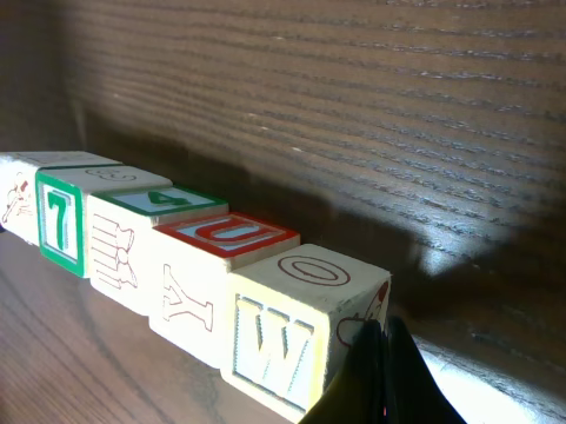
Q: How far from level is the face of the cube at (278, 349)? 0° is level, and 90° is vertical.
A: 3 deg
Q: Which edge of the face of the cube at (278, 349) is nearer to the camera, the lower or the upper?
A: Upper
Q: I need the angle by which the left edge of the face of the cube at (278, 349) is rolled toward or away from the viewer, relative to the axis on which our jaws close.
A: Away by 25 deg
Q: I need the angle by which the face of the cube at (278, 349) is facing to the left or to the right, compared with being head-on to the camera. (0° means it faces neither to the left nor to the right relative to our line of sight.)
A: Left by 42 deg
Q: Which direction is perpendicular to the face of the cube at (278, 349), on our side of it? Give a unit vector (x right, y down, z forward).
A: [-0.63, 0.12, -0.77]
